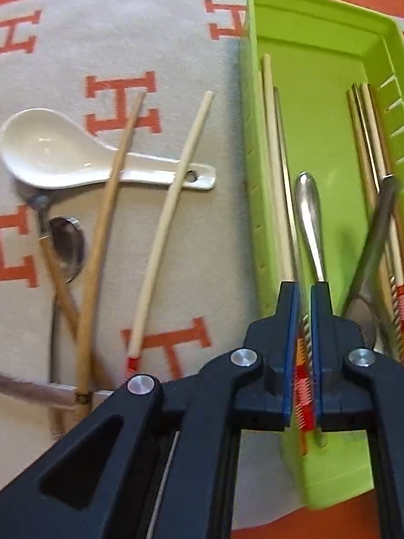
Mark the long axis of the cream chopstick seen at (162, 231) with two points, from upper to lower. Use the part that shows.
(211, 91) and (130, 375)
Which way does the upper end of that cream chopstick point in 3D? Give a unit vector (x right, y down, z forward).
[0.25, -0.97, 0.09]
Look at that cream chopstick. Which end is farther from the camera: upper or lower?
upper
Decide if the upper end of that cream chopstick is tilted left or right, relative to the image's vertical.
right
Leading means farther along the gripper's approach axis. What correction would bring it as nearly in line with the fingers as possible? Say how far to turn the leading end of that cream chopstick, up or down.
turn it 54 degrees down
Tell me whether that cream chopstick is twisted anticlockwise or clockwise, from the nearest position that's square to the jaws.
clockwise
